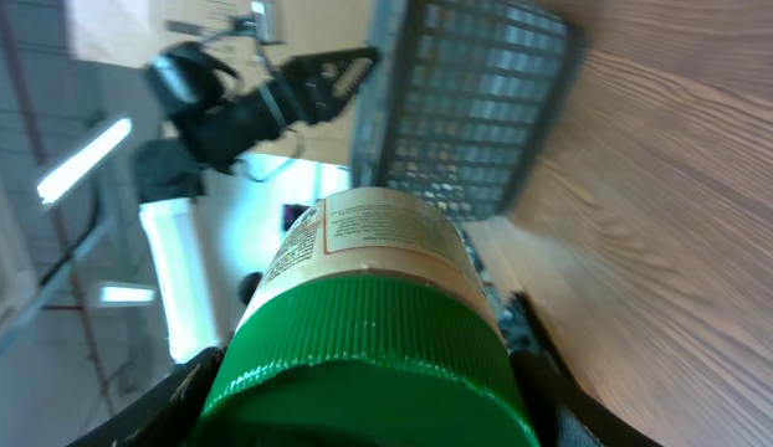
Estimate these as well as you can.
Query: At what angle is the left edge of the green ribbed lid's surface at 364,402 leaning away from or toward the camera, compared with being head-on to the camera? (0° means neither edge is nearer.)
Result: 0°
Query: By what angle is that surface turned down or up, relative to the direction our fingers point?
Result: 3° down
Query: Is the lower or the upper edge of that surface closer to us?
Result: upper
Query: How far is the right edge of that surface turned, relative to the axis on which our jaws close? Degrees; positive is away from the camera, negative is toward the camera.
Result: 1
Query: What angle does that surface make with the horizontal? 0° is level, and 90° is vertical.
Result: 84°
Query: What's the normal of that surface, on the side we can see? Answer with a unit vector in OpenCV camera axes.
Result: (0.04, 0.46, -0.89)
